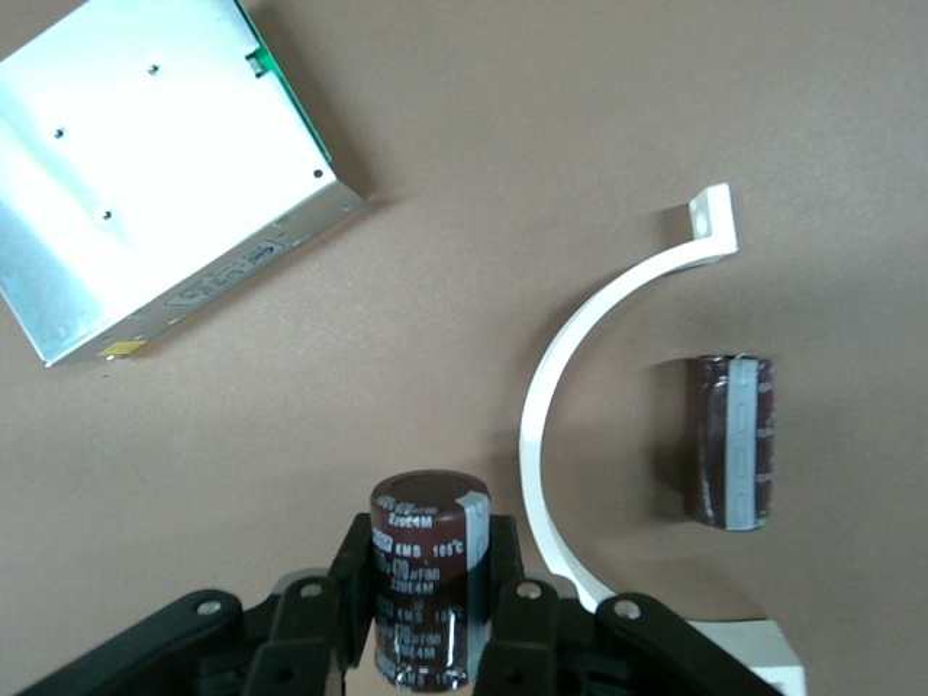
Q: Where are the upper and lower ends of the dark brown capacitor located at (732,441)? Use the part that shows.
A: (736,355) and (727,529)
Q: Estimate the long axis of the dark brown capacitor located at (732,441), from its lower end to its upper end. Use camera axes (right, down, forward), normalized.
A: [0.01, -1.00, -0.07]
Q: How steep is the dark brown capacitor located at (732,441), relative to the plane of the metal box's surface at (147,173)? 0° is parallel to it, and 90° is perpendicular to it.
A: 0 deg
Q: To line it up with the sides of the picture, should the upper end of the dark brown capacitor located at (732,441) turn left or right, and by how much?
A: turn it left by 3 deg
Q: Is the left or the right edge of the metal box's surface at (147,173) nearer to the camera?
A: right
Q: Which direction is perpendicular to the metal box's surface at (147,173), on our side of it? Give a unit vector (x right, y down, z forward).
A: [-0.08, 0.06, -0.99]
